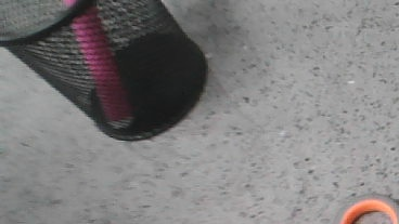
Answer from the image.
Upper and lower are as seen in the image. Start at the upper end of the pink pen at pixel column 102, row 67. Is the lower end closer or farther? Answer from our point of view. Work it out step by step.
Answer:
Ends: lower column 122, row 122; upper column 80, row 7
Axis, upper to lower (right, down, forward): x=0.11, y=0.71, z=0.70
Result: farther
